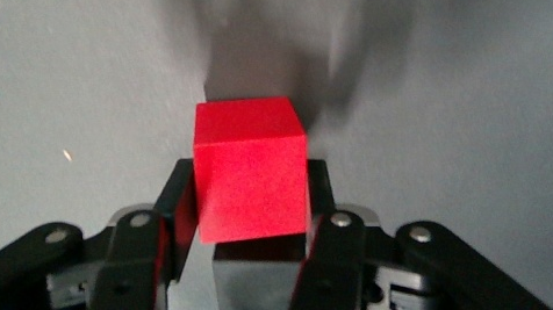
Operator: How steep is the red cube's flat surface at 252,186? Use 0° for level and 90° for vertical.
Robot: 16°.
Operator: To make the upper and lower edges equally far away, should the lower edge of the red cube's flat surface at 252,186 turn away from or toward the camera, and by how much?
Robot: Turn it toward the camera by 29°.
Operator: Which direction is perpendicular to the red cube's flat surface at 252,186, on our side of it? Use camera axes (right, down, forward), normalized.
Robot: x=0.11, y=0.43, z=-0.90
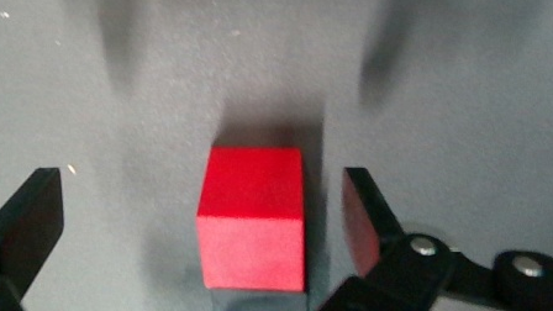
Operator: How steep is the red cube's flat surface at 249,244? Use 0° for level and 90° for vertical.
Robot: 3°.
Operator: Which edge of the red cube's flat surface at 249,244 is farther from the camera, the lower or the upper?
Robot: The lower edge.
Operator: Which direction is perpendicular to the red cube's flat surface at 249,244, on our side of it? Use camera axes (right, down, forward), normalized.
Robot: x=-0.02, y=0.60, z=-0.80
